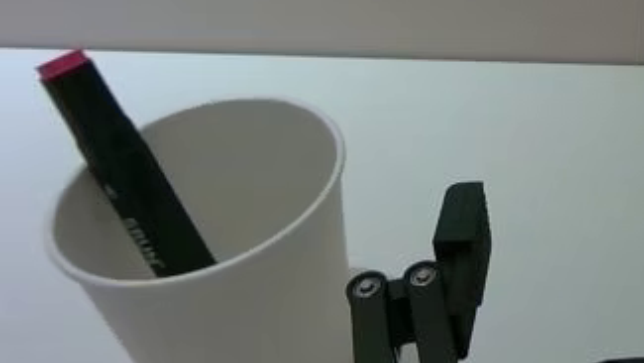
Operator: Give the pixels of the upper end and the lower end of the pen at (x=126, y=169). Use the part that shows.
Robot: (x=59, y=57) and (x=191, y=277)
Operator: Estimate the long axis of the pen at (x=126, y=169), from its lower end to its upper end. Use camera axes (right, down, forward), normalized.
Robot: [-0.47, -0.84, -0.27]
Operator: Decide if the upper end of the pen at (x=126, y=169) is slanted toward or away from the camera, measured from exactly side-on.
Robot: Toward
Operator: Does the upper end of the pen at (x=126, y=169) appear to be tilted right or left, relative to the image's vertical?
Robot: Left
